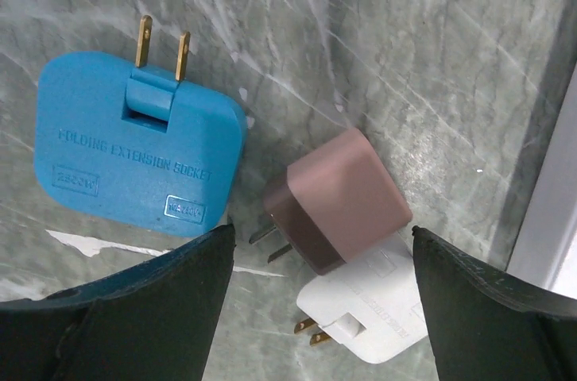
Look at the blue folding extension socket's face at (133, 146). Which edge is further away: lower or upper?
lower
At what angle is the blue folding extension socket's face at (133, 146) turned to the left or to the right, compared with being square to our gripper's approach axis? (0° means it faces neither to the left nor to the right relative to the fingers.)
8° right
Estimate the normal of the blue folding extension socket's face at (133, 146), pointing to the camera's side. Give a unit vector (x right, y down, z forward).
(-0.01, 0.37, -0.93)
